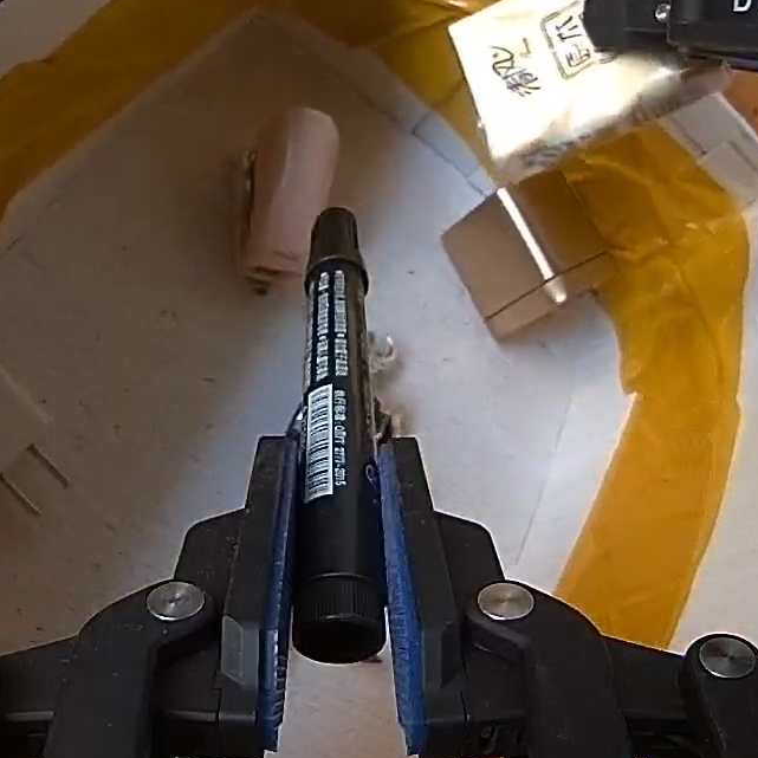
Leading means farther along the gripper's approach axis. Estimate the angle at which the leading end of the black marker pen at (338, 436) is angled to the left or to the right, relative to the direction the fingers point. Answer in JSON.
{"direction": "right", "degrees": 1}
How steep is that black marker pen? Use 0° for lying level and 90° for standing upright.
27°
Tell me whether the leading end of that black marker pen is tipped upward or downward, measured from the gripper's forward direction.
Up
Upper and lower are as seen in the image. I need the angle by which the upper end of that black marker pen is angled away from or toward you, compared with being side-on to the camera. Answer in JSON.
{"direction": "away", "degrees": 51}
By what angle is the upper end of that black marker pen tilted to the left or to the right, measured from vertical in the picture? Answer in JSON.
{"direction": "none", "degrees": 0}
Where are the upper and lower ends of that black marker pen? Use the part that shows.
(336, 207) and (340, 664)
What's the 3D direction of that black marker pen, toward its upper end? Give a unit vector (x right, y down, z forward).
x=-0.05, y=-0.64, z=0.76
